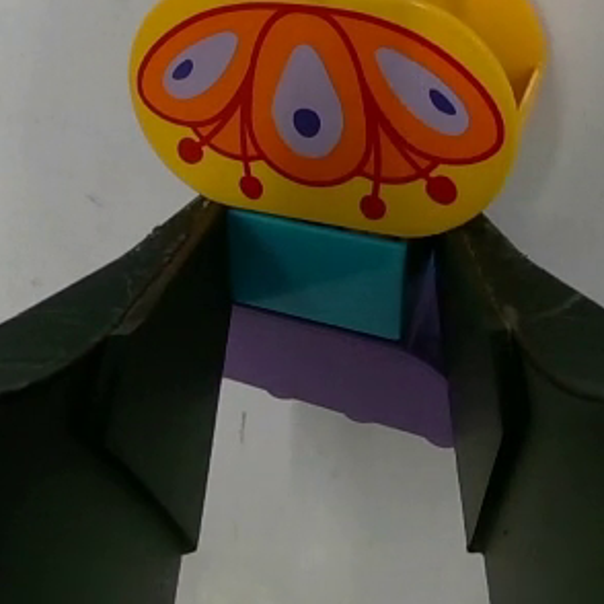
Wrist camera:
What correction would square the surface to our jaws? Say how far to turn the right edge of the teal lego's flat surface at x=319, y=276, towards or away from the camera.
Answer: turn it 17 degrees away from the camera
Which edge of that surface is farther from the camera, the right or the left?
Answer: the left edge
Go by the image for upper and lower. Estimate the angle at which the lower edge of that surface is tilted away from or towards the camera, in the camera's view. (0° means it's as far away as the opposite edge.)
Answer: 37 degrees away from the camera
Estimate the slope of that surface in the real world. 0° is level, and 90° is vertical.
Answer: 6 degrees
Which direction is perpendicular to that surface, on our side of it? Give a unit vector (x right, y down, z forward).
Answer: [-0.36, 0.58, -0.73]
